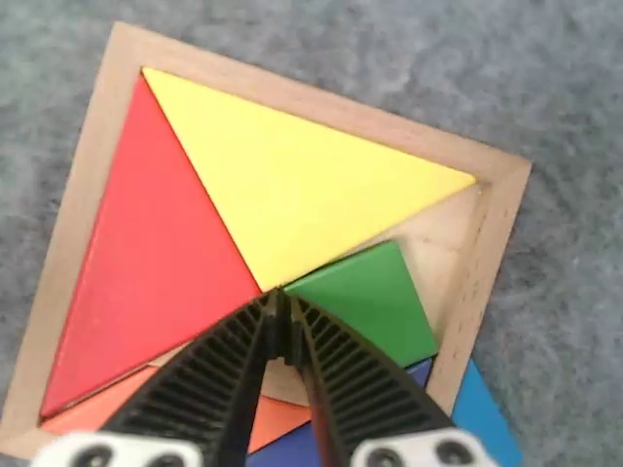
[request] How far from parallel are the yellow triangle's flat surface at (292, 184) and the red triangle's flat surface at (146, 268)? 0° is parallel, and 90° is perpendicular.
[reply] 1 degree.
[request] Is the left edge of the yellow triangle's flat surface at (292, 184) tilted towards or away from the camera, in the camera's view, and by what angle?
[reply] Towards by 2 degrees.
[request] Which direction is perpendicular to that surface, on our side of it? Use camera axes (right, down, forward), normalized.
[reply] x=0.07, y=0.08, z=-0.99
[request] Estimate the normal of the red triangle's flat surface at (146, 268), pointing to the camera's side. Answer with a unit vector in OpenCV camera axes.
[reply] x=0.08, y=0.07, z=-0.99
